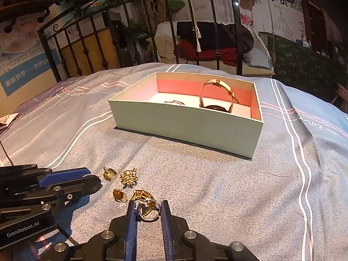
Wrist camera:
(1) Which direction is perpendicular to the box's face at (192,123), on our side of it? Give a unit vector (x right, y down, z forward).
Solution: x=-0.39, y=0.52, z=-0.76
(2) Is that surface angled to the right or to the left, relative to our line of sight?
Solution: left
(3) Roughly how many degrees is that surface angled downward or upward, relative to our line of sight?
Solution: 30 deg down
